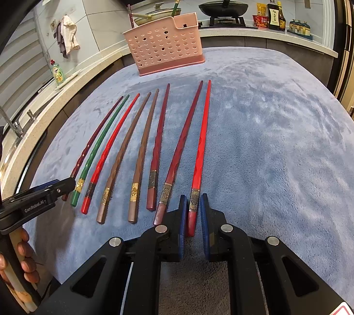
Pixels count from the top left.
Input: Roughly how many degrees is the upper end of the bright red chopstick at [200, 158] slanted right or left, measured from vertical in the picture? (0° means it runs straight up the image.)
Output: 8° right
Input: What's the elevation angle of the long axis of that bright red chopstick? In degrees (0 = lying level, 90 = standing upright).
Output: 0°
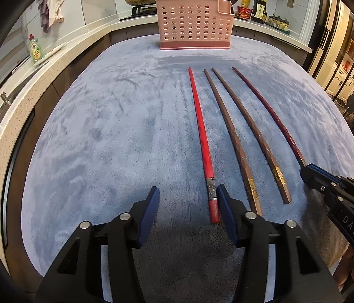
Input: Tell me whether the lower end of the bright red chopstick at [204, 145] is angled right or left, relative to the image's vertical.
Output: right
